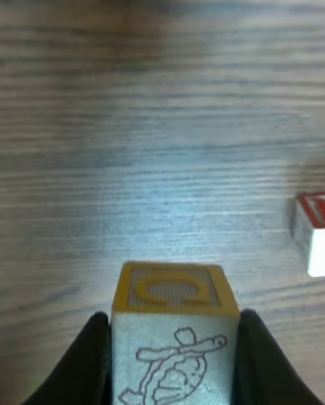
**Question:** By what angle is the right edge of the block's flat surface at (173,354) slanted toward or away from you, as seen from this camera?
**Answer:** away by 6 degrees

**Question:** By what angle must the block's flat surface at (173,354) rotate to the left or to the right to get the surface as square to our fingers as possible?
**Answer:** turn it left by 4 degrees

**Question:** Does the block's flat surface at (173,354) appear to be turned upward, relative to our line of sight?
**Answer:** no

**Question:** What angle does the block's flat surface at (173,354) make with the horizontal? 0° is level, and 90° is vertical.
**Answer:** 23 degrees

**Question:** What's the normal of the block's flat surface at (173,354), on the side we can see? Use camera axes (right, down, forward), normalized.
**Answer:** (0.05, 0.20, -0.98)

